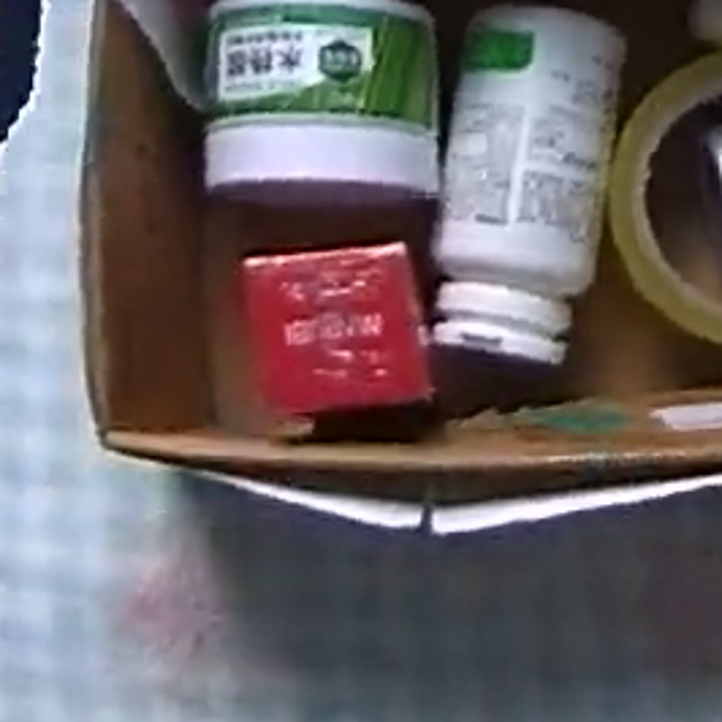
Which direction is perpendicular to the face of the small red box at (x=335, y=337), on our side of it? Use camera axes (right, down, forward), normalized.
(-0.10, -0.08, -0.99)
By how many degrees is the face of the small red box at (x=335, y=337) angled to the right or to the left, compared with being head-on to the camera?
6° left.
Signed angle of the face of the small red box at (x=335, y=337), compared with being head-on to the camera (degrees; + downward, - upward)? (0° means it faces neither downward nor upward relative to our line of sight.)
-6
